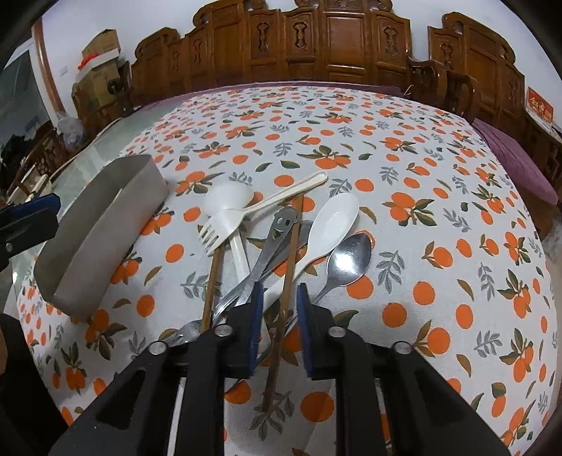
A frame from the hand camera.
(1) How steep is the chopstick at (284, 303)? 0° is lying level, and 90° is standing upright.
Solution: 3°
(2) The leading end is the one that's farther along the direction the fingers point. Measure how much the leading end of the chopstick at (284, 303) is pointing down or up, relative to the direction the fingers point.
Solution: 42° up
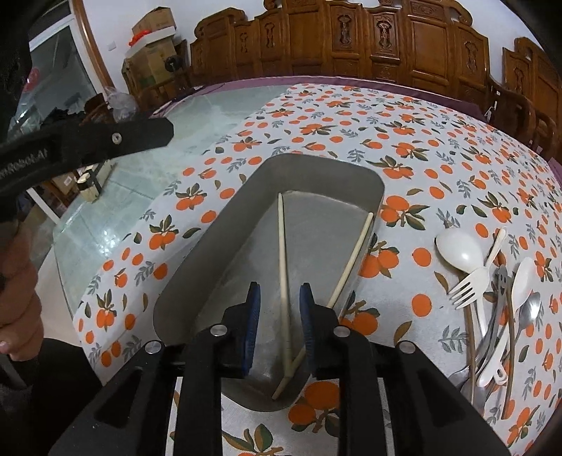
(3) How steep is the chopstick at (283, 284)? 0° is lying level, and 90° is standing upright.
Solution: 0°
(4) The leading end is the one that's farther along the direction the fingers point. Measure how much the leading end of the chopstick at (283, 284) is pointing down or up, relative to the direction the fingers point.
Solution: 39° up
